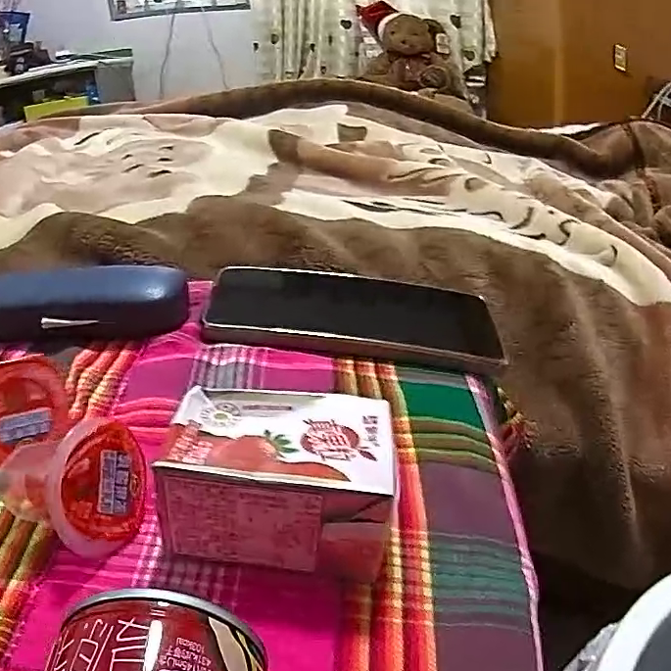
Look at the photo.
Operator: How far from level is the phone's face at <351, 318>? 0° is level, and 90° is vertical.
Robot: 5 deg
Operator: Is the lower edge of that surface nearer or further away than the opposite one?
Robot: nearer
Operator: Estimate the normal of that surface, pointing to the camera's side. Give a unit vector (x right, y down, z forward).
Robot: [0.07, -0.84, -0.53]
